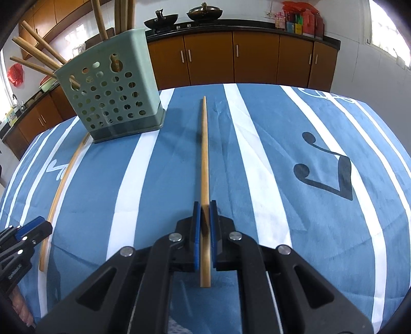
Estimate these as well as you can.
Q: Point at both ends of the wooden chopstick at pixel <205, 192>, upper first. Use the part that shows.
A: <204, 96> and <206, 287>
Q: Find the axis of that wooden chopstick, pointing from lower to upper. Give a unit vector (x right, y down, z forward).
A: x=-0.01, y=-0.76, z=0.65
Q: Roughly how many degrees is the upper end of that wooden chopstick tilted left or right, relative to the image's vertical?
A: 1 degree left.
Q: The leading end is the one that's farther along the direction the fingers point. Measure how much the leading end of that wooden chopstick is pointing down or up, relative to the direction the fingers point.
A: 35 degrees up.
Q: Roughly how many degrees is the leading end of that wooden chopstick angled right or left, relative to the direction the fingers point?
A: 1 degree left.
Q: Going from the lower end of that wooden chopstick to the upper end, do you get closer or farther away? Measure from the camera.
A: Farther away.
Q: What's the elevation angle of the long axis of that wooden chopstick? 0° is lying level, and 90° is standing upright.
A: 1 degree.
